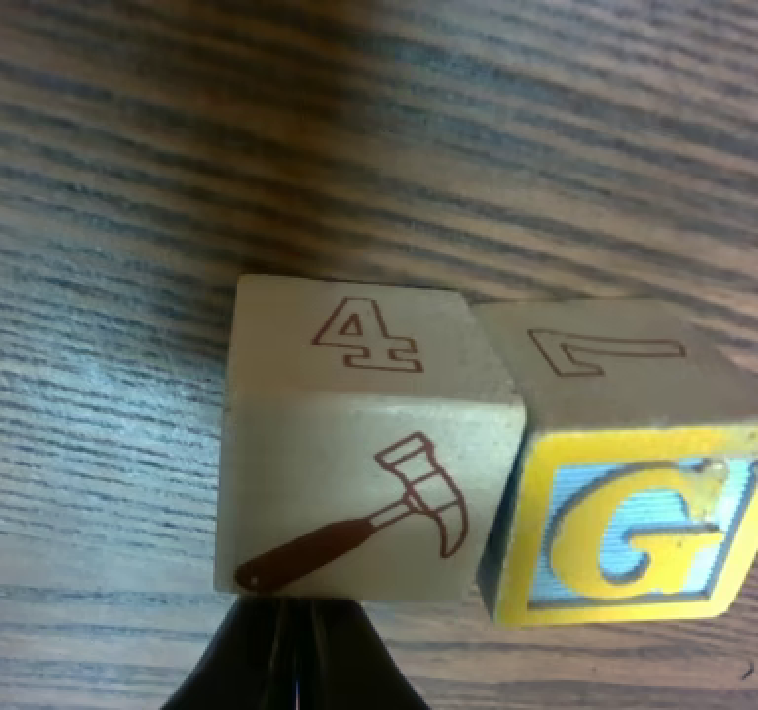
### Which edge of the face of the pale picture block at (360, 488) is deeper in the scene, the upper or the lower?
the lower edge

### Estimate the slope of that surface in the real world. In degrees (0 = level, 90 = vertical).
5 degrees

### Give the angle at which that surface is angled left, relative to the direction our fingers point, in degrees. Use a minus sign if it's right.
-2

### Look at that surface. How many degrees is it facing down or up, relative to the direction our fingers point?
0 degrees

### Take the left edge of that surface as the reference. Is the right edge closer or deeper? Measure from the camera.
deeper

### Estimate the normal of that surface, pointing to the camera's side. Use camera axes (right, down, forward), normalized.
x=0.15, y=0.42, z=-0.89

